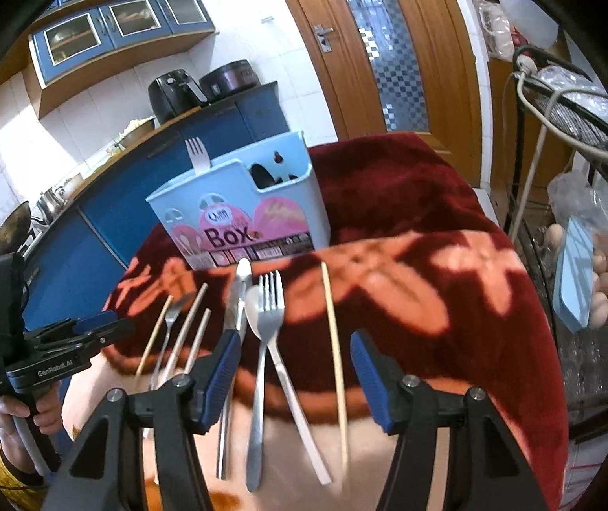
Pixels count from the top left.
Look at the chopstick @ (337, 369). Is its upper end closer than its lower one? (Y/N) N
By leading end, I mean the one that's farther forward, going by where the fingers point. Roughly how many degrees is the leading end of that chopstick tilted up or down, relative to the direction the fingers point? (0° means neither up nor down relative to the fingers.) 31° up.
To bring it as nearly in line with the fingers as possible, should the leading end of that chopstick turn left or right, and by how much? Turn it 1° right.
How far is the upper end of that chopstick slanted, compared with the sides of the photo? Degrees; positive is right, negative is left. -6
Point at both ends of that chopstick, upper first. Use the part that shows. (323, 261) and (347, 474)
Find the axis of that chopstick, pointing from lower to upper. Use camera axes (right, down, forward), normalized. (-0.04, -0.66, 0.75)
